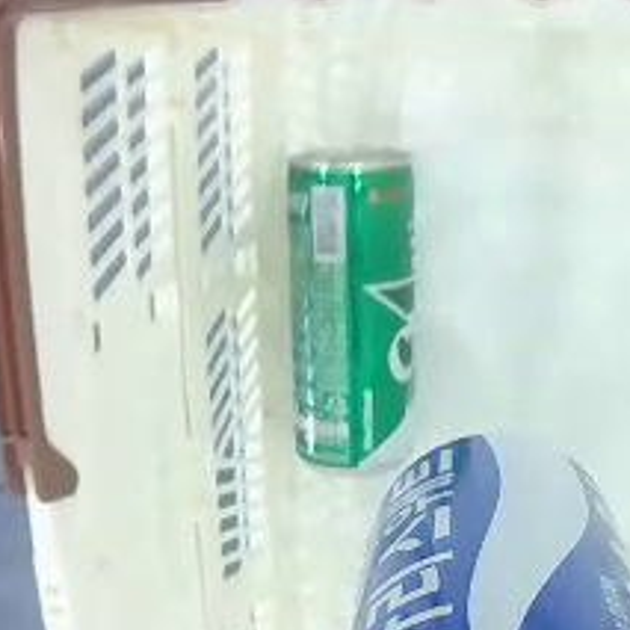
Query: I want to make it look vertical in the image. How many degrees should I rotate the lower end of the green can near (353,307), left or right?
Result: 0°.
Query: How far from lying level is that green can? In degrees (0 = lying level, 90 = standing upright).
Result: 1°.
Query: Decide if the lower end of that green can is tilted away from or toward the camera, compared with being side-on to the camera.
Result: Away.
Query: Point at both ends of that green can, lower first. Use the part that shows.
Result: (353,466) and (354,148)
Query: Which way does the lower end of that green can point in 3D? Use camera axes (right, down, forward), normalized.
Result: [0.01, 0.97, 0.26]
